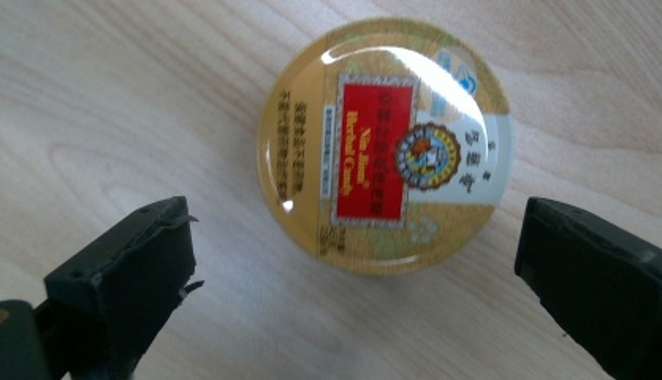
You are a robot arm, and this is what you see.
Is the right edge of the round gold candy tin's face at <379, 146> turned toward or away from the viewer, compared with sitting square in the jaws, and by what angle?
0 degrees
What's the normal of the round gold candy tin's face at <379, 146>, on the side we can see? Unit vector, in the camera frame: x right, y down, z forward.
[0.02, 0.22, -0.98]
